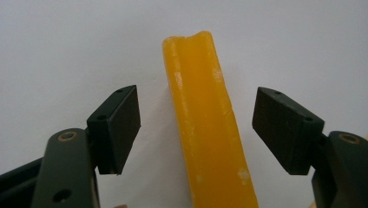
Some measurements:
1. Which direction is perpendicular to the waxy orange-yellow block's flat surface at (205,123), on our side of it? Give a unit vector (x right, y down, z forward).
x=-0.05, y=-0.23, z=-0.97
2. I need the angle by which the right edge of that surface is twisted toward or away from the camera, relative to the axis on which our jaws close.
toward the camera by 3°
